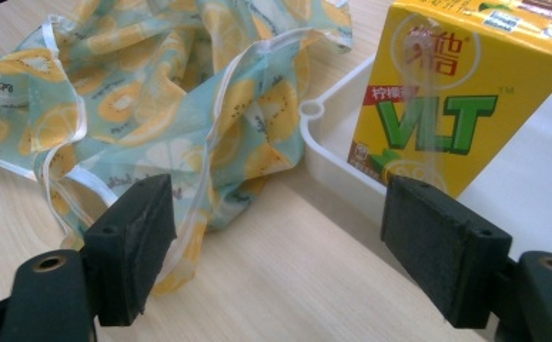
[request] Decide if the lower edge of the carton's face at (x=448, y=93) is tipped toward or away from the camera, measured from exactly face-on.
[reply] away
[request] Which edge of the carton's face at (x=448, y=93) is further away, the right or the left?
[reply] left
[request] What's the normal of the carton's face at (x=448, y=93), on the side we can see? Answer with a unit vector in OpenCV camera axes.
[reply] [-0.63, 0.63, -0.45]
